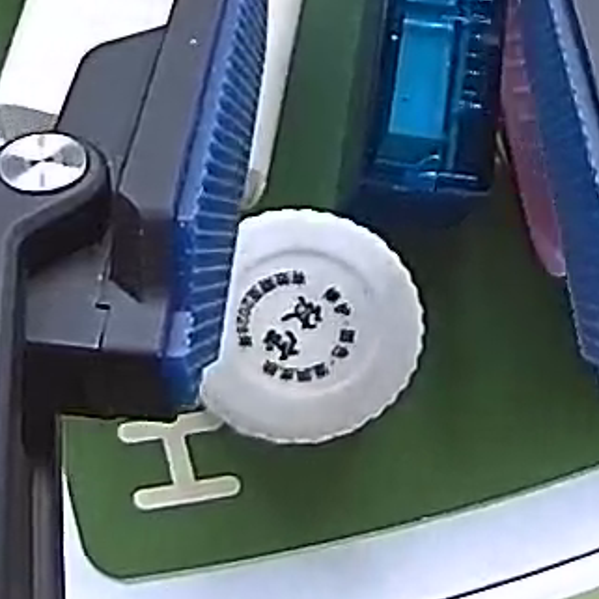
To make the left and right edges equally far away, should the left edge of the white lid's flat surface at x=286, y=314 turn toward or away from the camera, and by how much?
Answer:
Turn it 8° away from the camera
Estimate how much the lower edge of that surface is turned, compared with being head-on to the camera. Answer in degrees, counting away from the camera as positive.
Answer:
-6
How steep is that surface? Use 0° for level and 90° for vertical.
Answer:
2°
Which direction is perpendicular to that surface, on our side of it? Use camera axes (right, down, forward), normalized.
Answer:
[0.14, -0.11, -0.98]
